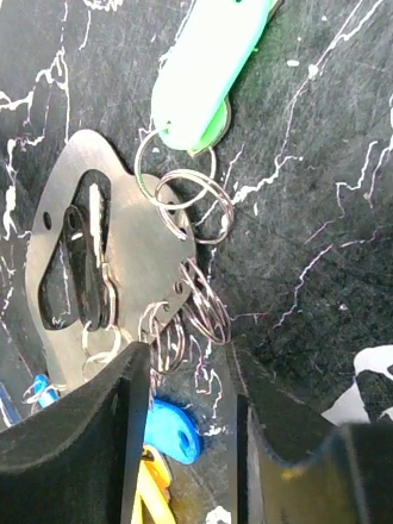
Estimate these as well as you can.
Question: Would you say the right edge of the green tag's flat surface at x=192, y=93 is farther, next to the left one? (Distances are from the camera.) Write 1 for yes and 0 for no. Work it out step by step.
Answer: Normal (right, down, forward): (-0.76, 0.14, -0.63)
Result: 0

